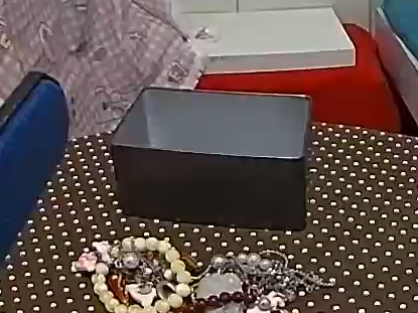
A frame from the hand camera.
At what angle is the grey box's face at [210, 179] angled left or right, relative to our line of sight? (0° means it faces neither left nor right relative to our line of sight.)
14 degrees left
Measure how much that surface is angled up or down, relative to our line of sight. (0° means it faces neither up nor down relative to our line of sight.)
37 degrees down
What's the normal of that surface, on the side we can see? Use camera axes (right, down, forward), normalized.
(-0.20, 0.55, -0.81)
